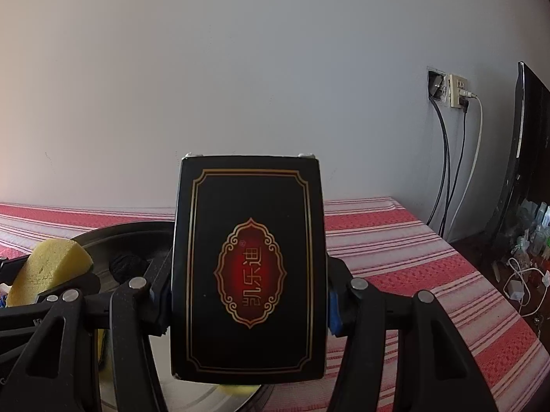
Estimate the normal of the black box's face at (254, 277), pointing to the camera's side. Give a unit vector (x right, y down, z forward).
(0.12, -0.29, -0.95)
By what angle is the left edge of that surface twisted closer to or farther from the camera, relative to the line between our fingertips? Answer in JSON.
{"direction": "none", "degrees": 0}
